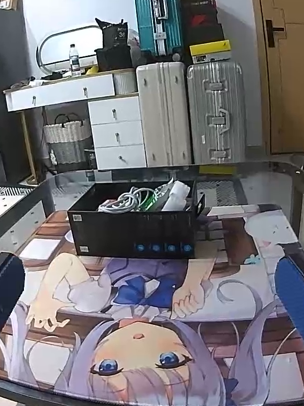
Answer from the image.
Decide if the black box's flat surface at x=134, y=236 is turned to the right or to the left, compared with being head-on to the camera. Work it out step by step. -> Normal (right, down, forward): x=-0.17, y=0.40, z=-0.90
Result: left
